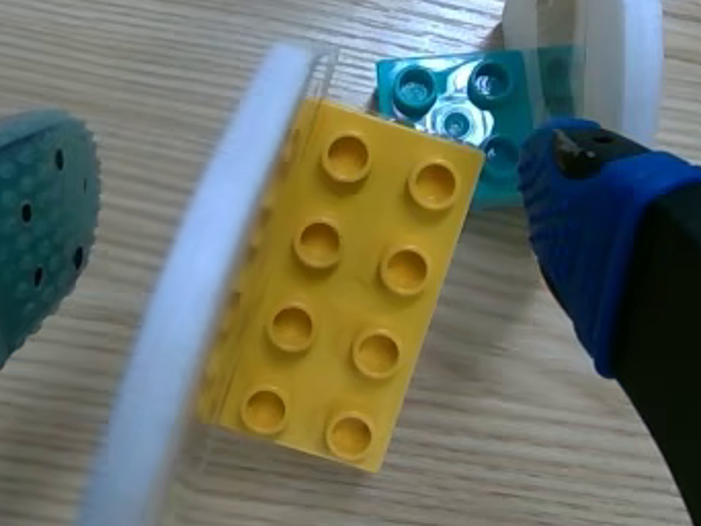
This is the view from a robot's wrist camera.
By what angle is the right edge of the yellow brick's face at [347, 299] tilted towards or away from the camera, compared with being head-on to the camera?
2° away from the camera.
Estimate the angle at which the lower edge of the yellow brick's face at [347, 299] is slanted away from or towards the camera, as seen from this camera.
17° away from the camera.
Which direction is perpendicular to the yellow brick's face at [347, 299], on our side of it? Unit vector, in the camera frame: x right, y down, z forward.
(0.04, 0.24, -0.97)
